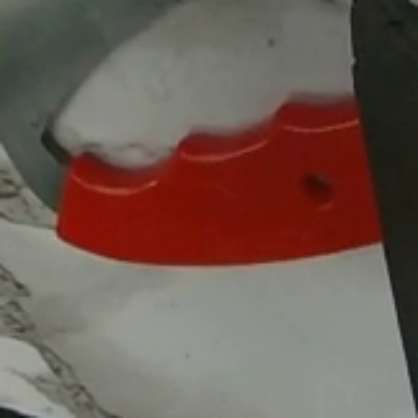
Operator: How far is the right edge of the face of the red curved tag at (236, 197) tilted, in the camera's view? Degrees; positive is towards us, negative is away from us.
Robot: 19
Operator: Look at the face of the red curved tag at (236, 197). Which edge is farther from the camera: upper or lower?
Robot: the lower edge
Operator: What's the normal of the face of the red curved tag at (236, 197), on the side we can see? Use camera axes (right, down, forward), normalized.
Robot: (-0.29, 0.56, -0.77)
